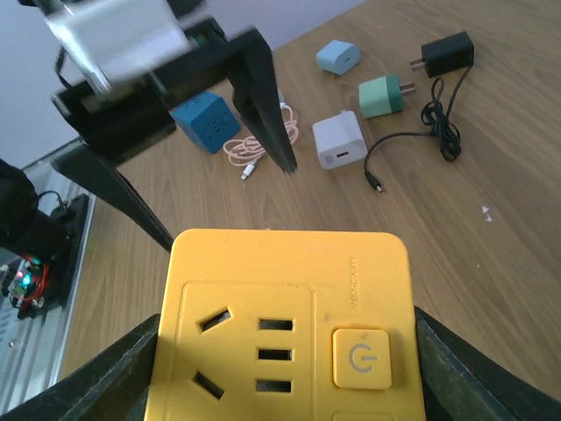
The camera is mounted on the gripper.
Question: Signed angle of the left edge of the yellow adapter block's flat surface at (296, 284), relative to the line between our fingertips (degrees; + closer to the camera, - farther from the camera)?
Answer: -1

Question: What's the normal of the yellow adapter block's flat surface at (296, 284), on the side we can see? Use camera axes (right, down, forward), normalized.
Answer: (-0.03, -0.36, -0.93)

